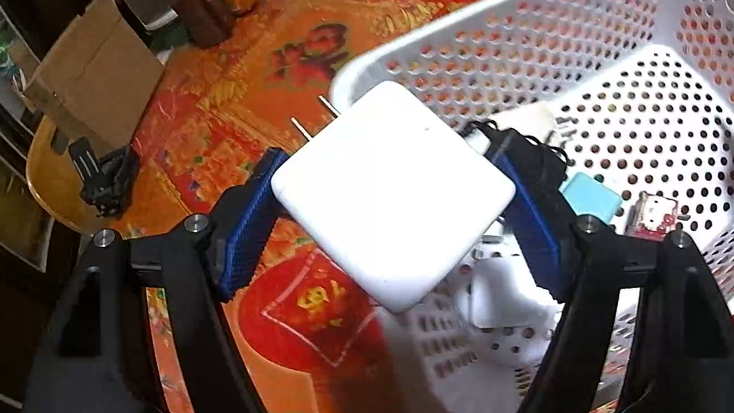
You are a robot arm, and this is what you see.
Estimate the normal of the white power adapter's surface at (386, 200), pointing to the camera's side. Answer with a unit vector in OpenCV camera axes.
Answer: x=-0.06, y=-0.12, z=-0.99
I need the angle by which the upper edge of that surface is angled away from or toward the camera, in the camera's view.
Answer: 8° away from the camera
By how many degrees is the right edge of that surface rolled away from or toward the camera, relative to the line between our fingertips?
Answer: 0°
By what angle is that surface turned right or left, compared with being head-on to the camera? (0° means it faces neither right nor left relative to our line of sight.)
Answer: 0°
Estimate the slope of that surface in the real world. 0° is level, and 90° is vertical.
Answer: 23°
